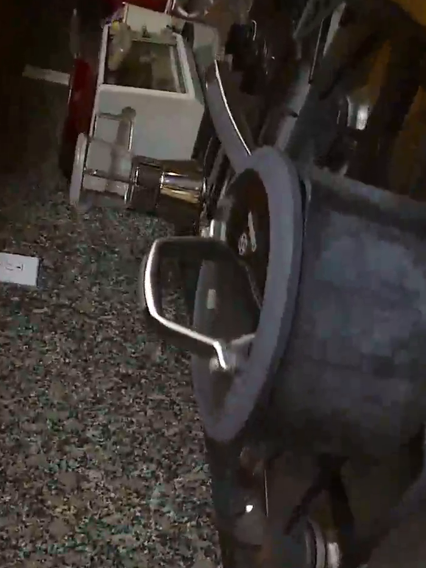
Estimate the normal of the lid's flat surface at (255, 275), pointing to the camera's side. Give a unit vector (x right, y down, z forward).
(-0.94, -0.21, -0.27)

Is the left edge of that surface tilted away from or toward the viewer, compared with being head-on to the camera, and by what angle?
away by 70°

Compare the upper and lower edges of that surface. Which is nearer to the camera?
lower

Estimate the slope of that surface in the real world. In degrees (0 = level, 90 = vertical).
3°

